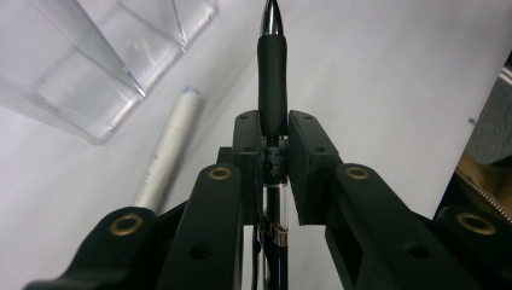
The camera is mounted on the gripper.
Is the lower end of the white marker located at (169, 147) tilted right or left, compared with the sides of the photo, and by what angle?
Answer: Left by 22 degrees.
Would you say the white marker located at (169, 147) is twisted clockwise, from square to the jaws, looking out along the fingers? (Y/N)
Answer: Y
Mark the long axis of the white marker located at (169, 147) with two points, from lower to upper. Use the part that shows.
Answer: (145, 209) and (193, 88)
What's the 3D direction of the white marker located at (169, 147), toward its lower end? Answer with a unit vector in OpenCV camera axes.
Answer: [-0.32, 0.93, -0.19]
